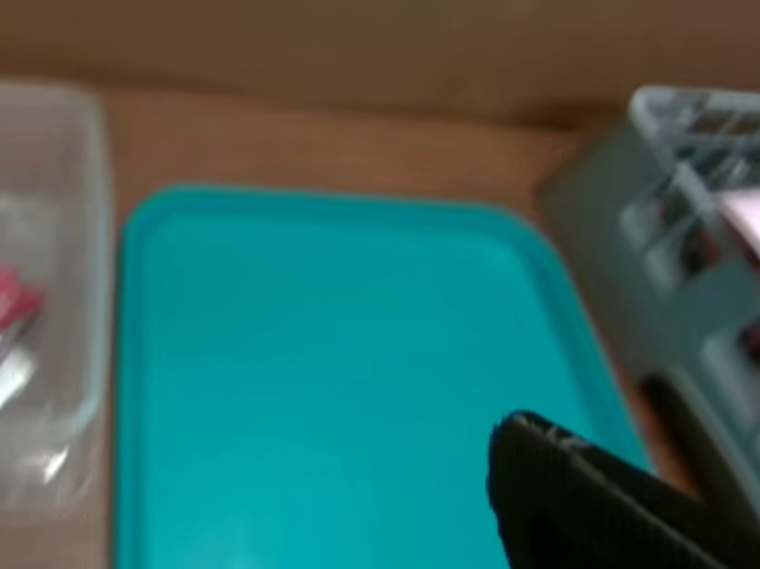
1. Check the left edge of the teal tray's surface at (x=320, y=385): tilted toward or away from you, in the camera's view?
Toward me.
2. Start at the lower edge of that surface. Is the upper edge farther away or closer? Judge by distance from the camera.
Farther away.
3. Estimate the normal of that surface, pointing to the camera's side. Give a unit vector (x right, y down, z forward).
x=0.39, y=-0.51, z=-0.77
